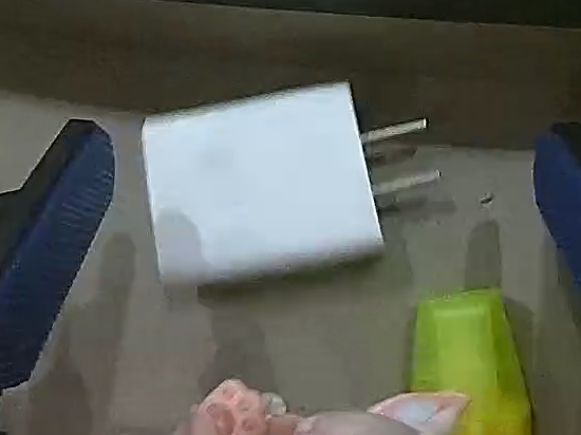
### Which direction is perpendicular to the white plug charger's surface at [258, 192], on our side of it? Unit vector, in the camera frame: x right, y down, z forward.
(-0.17, -0.08, -0.98)

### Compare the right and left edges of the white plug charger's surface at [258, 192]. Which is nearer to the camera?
right

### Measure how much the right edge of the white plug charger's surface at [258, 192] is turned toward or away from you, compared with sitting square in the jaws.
8 deg toward

